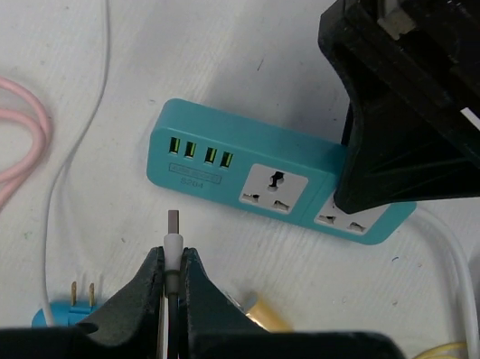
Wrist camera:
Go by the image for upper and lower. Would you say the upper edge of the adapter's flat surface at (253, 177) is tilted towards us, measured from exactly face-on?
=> Yes
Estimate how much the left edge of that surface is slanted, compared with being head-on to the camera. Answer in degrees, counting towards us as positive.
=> -7
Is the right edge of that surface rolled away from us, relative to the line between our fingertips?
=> No
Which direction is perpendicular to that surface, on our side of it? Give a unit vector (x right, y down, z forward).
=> x=-0.13, y=0.66, z=-0.74
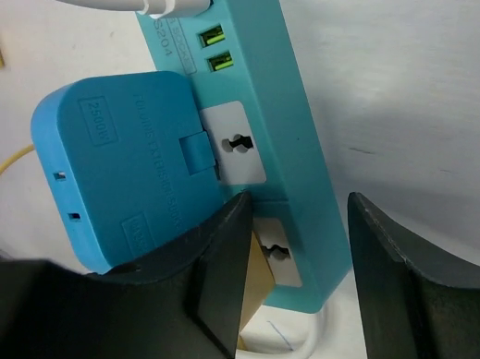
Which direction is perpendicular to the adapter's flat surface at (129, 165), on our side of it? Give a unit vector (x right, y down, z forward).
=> x=0.72, y=-0.06, z=-0.70
